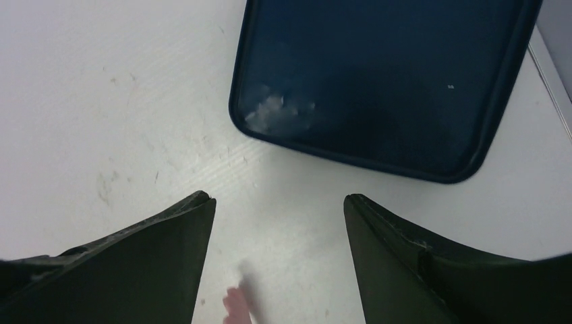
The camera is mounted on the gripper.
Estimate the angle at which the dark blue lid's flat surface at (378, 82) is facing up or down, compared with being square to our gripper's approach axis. 42° up
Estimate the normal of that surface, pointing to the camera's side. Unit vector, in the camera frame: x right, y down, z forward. x=-0.08, y=0.15, z=-0.99
